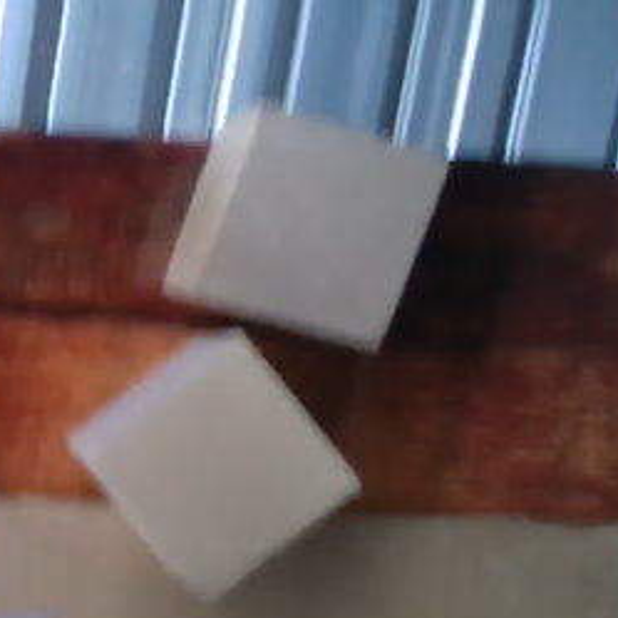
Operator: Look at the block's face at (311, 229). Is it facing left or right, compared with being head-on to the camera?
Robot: right
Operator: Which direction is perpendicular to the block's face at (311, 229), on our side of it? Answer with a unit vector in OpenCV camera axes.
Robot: x=0.28, y=0.05, z=-0.96
